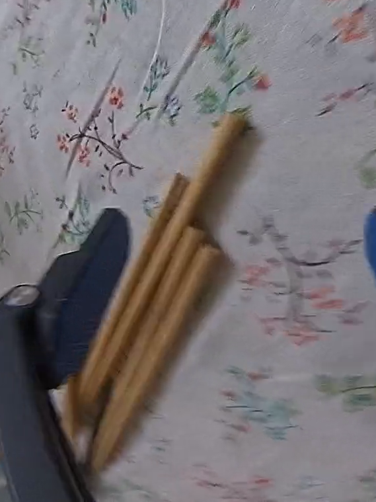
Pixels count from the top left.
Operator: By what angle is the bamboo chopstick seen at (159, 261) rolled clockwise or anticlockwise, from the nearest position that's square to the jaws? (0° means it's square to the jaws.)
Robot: Clockwise by 27 deg.
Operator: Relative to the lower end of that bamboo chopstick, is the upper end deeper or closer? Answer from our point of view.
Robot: Closer.
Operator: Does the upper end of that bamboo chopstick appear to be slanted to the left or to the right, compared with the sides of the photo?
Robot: To the right.
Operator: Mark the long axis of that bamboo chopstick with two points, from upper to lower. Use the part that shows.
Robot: (236, 111) and (86, 408)
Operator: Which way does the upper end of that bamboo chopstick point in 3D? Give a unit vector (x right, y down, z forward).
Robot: x=0.39, y=-0.73, z=-0.56
